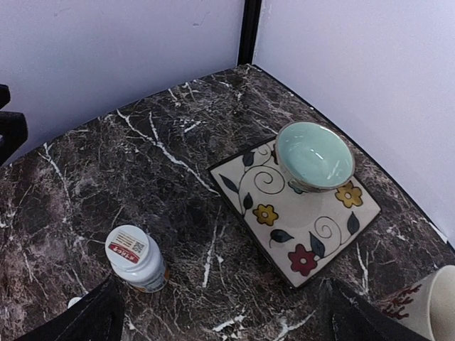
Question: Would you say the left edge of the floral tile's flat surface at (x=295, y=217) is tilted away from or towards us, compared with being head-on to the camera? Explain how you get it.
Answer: Normal (right, down, forward): (0.10, -0.60, -0.80)
Result: Towards.

